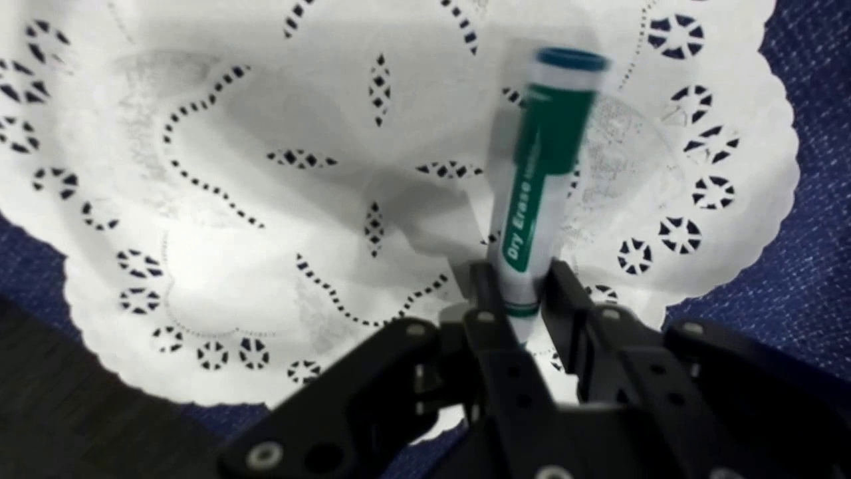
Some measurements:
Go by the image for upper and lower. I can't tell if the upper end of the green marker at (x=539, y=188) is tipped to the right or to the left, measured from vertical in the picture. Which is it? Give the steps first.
Ends: upper (x=569, y=49); lower (x=512, y=317)
Result: To the right.

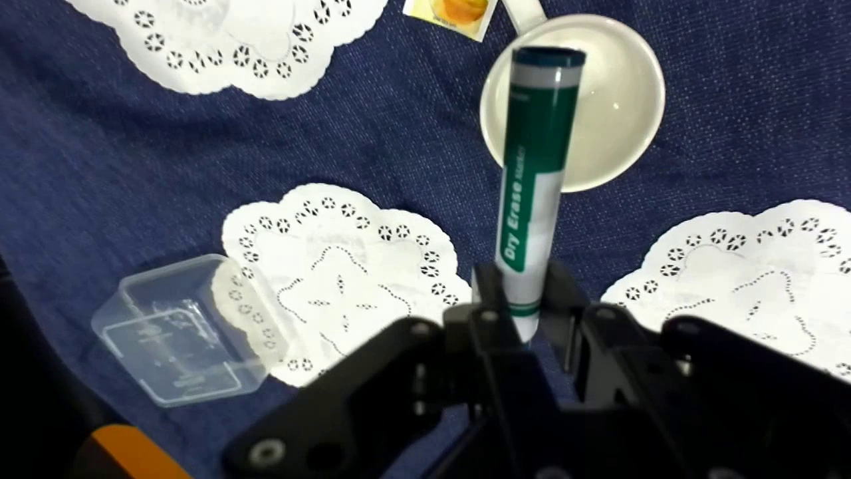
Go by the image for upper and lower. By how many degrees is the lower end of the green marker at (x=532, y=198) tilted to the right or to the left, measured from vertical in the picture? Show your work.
Ends: lower (x=515, y=340); upper (x=550, y=46)
Result: 7 degrees to the left.

